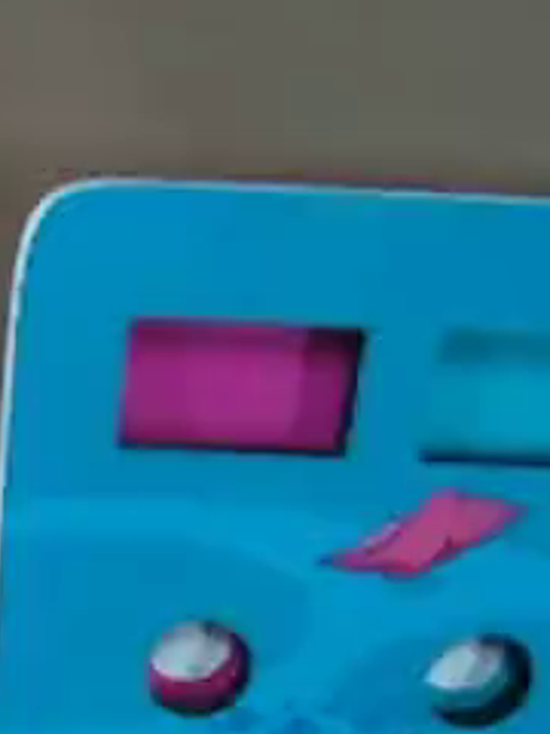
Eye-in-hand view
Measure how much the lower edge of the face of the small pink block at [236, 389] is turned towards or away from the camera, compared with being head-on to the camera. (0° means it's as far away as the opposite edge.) away by 13 degrees
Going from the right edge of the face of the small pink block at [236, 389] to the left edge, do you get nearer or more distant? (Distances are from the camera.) nearer
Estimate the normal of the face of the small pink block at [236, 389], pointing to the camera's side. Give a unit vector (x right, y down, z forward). x=0.27, y=0.20, z=-0.94
